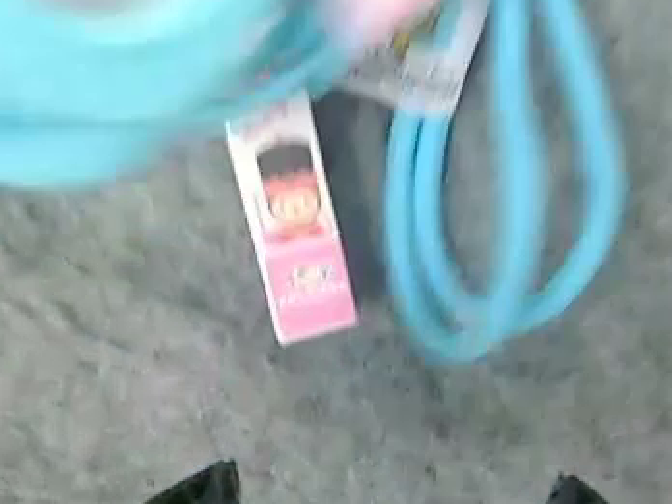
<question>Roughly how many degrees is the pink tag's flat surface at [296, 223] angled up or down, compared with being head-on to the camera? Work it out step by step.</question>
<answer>Normal (right, down, forward): [0.12, 0.09, -0.99]
Result: 3 deg down.</answer>
